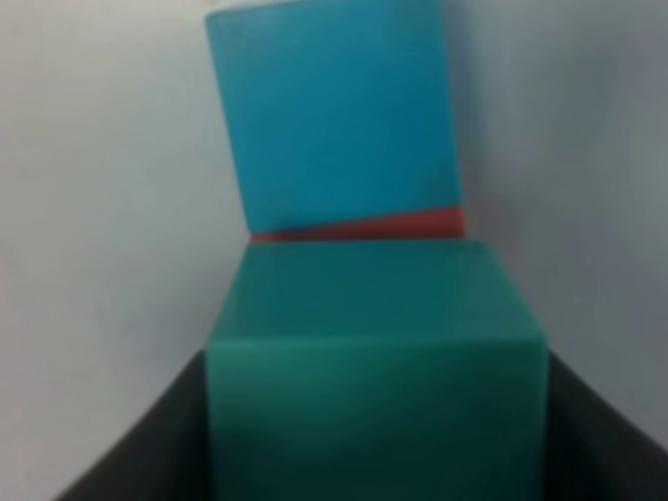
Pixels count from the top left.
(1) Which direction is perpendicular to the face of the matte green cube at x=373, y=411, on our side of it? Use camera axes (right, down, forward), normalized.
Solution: [0.00, 0.23, -0.97]
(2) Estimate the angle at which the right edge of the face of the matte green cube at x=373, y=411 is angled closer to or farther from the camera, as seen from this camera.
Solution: farther by 3°
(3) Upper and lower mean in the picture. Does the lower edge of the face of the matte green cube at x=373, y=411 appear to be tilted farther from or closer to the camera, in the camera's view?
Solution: farther
